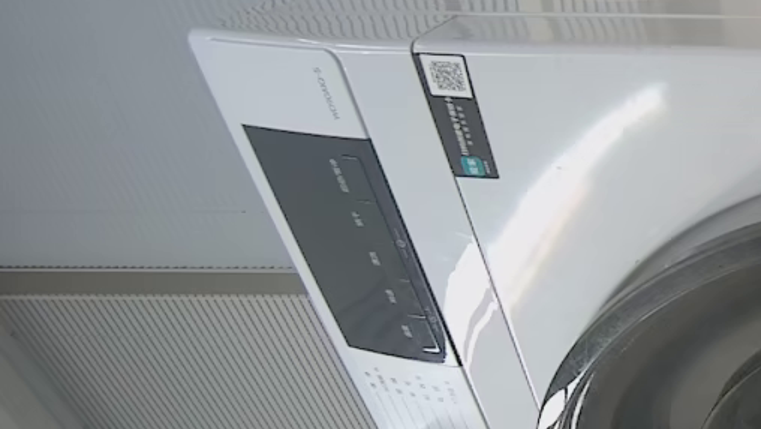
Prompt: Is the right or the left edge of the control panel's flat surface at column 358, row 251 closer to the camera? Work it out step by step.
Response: Normal (right, down, forward): (-0.59, 0.52, -0.61)
Result: right

